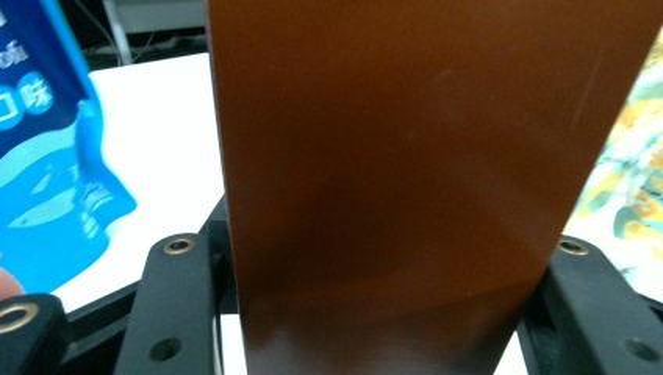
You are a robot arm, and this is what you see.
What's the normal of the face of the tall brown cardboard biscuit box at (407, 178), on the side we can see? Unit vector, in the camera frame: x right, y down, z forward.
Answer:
[0.04, 0.53, -0.85]
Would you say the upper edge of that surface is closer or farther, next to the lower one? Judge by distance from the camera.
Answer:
closer
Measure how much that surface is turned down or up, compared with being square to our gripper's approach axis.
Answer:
14 degrees down
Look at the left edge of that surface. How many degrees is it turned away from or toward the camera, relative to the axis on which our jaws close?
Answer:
2 degrees toward
